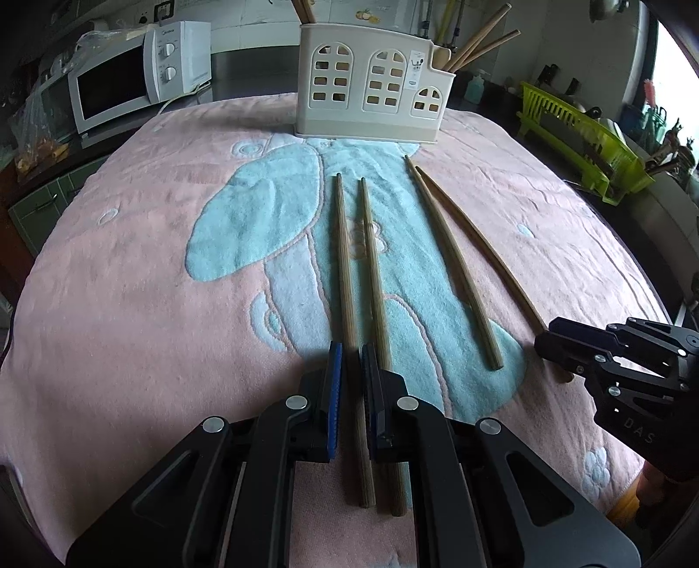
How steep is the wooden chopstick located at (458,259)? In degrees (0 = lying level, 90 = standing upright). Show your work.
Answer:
Ends: lower (498,369); upper (405,155)
Axis, upper to lower (right, down, forward): (0.09, 0.80, -0.60)
Up: (0.11, -0.61, -0.79)
Result: 0°.
